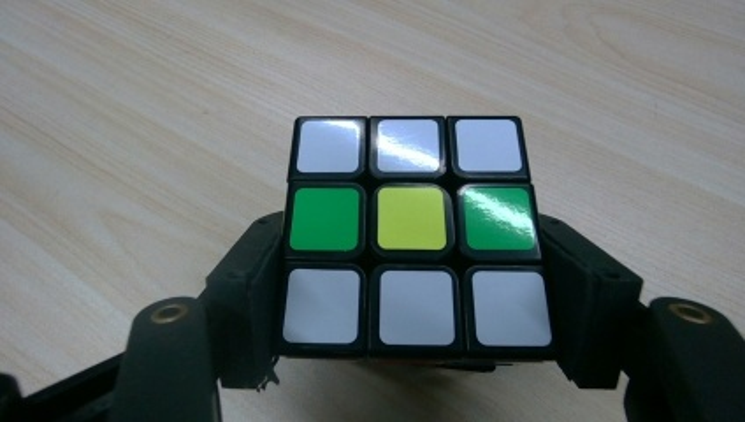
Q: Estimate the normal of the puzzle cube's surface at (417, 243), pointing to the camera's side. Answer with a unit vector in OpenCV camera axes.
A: [-0.05, -0.36, -0.93]
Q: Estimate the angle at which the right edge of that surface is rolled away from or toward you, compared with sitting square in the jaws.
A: toward me by 3 deg
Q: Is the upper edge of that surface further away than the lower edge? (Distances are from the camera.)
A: yes
